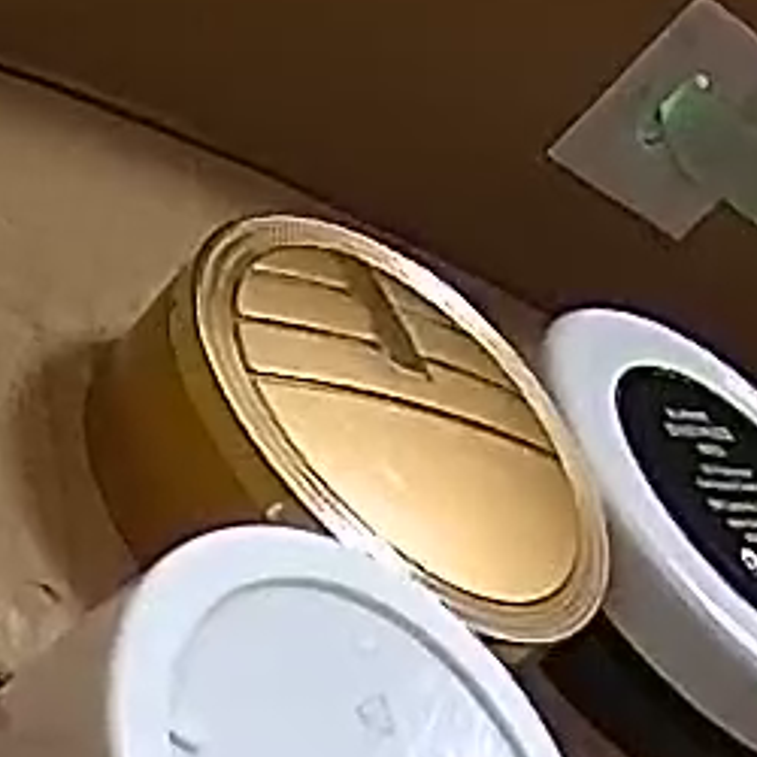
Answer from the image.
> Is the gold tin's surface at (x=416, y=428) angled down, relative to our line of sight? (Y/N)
N
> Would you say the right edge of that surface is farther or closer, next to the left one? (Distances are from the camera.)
farther
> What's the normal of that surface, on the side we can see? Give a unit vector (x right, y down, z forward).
x=0.59, y=-0.57, z=-0.58
